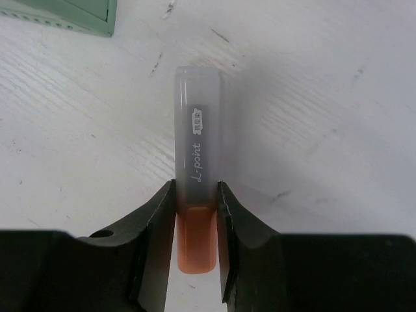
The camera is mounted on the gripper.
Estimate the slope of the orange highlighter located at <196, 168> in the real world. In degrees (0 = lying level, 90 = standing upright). 3°
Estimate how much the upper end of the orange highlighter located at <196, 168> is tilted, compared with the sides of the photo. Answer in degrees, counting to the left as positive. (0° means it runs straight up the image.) 1
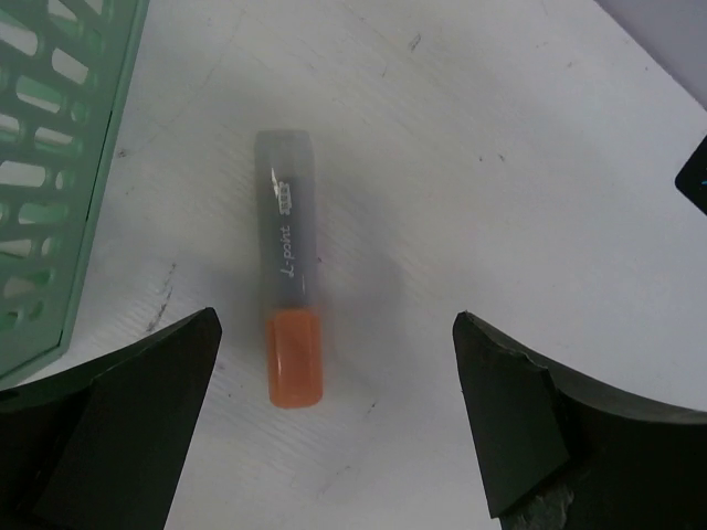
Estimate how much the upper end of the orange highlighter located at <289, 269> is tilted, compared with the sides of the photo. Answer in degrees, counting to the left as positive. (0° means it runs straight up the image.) 3
